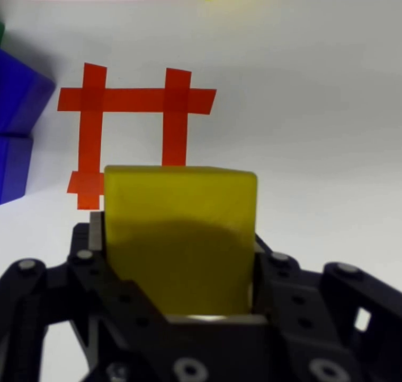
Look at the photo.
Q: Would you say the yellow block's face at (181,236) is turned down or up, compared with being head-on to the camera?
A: down
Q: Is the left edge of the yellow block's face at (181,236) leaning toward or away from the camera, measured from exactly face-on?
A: toward the camera
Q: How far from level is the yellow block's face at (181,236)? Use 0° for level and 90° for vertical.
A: 11 degrees
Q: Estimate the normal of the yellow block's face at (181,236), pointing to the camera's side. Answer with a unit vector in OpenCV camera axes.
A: [0.26, 0.11, -0.96]
